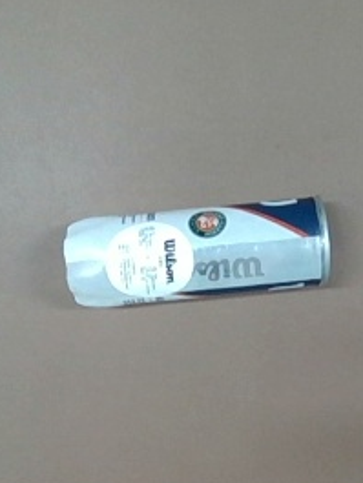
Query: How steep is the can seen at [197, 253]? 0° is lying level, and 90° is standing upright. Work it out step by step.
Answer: Ends: left [66, 266]; right [329, 241]
Axis, right to left (right, down, forward): [-0.99, 0.10, 0.04]
Up: [-0.04, 0.00, -1.00]
Result: 0 degrees
